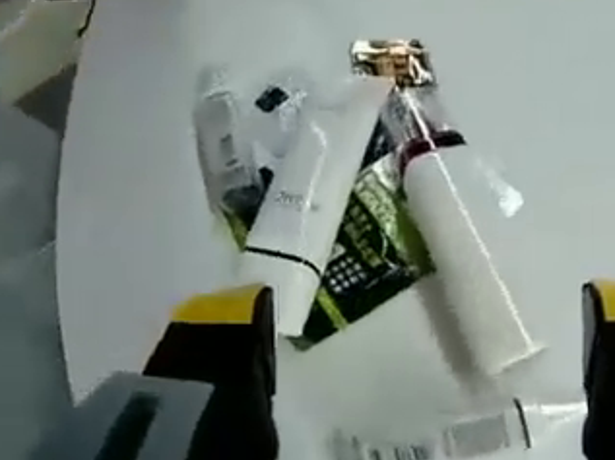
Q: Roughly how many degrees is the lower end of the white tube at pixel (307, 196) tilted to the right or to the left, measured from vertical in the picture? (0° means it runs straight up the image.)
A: To the left by 21 deg.
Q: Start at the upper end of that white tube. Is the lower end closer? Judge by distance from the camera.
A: Yes.
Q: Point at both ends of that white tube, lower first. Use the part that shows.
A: (261, 326) and (360, 66)
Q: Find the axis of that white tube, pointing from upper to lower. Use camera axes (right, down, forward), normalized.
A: x=-0.30, y=0.83, z=-0.47
